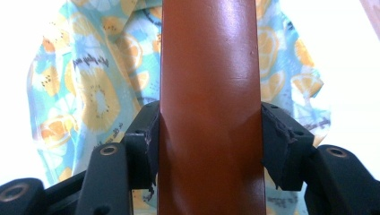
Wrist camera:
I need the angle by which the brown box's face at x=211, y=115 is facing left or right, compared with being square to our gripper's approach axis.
2 deg right.
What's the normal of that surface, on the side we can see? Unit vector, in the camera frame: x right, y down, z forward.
(0.03, -0.15, -0.99)
